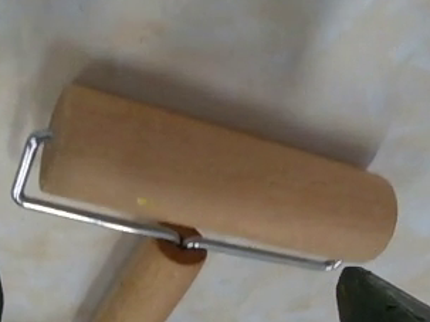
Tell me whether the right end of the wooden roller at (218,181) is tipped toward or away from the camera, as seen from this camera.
away
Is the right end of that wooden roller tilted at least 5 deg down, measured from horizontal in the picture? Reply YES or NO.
YES
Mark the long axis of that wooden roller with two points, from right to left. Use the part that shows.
(394,227) and (47,136)
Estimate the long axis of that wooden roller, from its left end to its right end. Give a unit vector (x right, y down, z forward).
[0.90, 0.25, 0.36]
